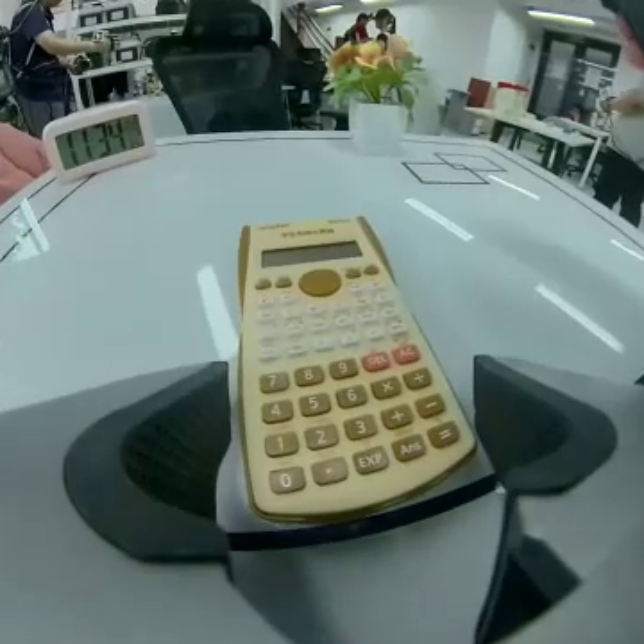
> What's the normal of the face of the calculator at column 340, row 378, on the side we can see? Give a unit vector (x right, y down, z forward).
x=-0.04, y=-0.60, z=-0.80
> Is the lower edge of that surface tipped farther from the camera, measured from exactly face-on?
No.
